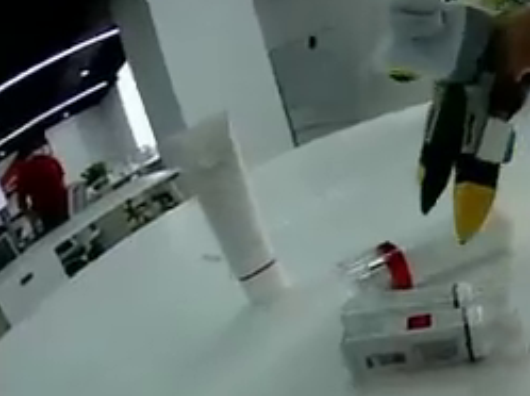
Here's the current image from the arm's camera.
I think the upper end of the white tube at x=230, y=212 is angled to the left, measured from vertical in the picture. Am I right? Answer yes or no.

yes

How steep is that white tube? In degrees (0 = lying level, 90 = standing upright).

88 degrees

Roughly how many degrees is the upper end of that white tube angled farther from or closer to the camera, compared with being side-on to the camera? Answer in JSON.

{"direction": "closer", "degrees": 12}

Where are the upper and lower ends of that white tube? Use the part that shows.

x=195, y=124 and x=269, y=299

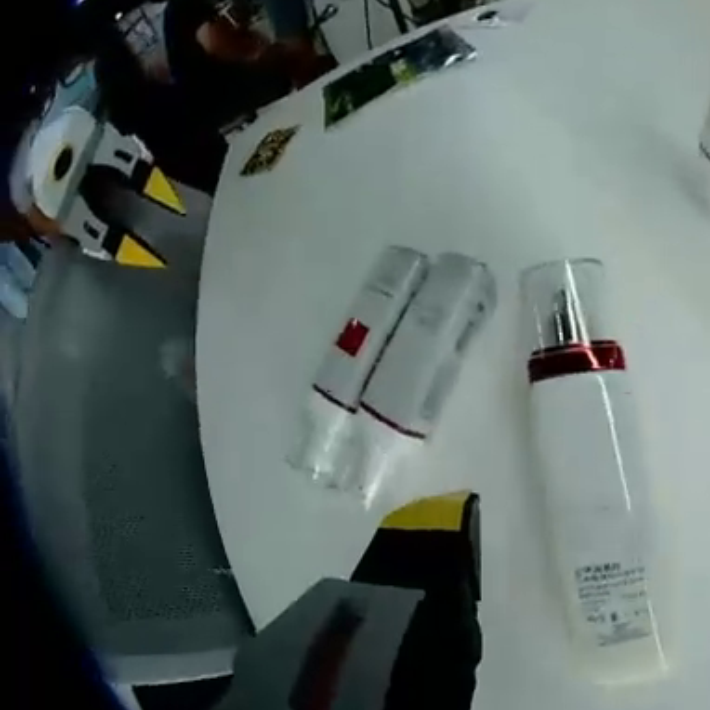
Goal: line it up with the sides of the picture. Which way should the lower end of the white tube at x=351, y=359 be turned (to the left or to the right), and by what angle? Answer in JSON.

{"turn": "right", "degrees": 24}

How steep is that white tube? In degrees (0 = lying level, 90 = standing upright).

2 degrees

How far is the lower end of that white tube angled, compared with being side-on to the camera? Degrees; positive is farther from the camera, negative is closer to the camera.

1

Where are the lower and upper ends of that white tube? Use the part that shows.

x=307, y=478 and x=410, y=246

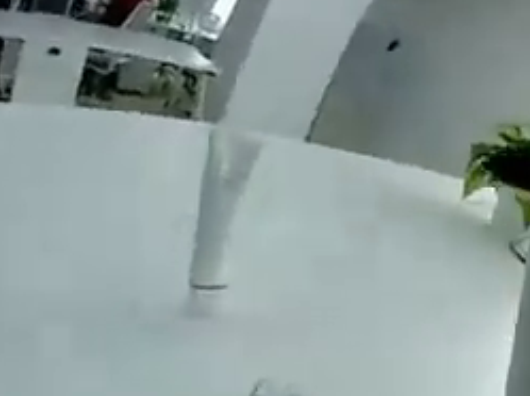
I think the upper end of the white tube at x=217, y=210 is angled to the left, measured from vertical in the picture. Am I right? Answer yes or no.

no

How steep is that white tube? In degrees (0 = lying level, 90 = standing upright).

87 degrees

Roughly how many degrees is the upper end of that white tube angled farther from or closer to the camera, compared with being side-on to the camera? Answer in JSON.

{"direction": "closer", "degrees": 20}

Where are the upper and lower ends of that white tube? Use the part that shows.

x=238, y=130 and x=203, y=291

